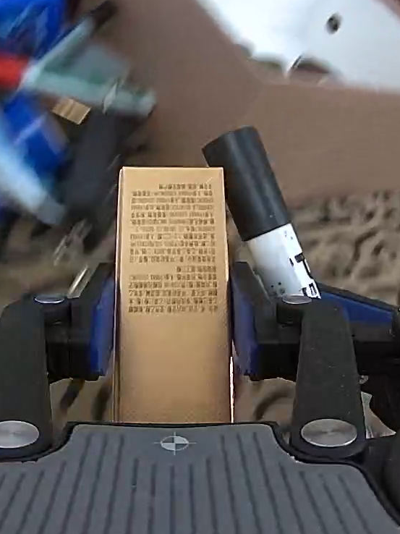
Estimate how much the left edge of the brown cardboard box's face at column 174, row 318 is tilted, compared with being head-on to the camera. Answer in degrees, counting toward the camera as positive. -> 2
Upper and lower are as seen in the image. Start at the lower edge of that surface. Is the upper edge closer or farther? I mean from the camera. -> farther
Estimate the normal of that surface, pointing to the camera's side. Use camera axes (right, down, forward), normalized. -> (0.07, -0.30, -0.95)
